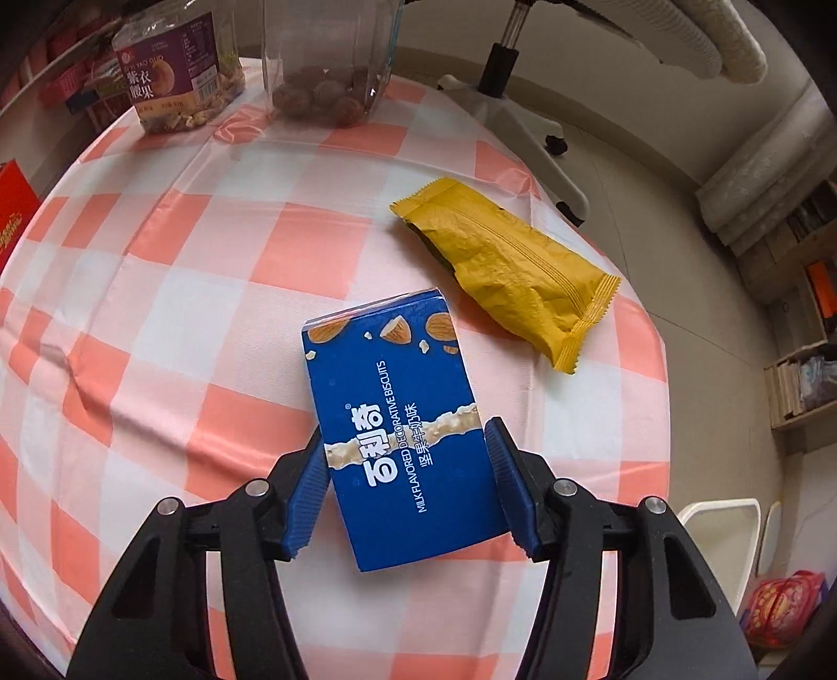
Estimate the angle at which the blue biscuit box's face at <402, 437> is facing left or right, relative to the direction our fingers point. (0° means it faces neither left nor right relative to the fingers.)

0 degrees

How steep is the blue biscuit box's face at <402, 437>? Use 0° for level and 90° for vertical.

10 degrees

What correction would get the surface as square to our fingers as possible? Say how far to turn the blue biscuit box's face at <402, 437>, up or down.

Turn it 30 degrees down

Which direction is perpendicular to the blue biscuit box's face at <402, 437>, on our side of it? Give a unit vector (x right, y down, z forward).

[0.04, -0.27, -0.96]

